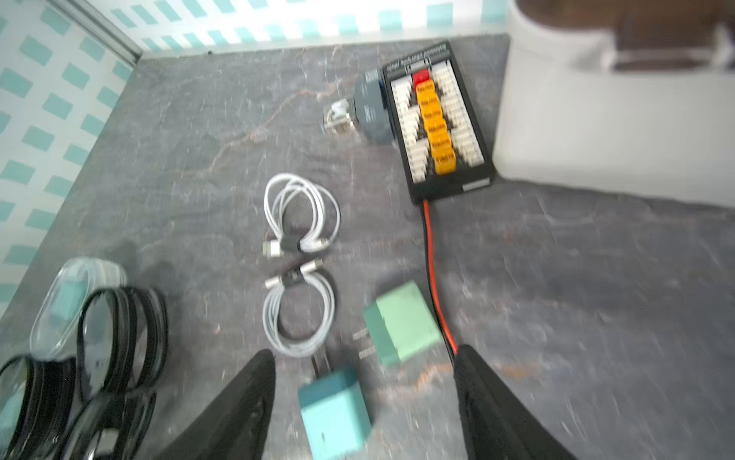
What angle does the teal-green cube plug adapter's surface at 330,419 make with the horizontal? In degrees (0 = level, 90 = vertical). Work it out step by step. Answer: Normal (right, down, forward): [-0.24, -0.24, -0.94]
Up: [-0.28, -0.28, -0.92]
Result: 4°
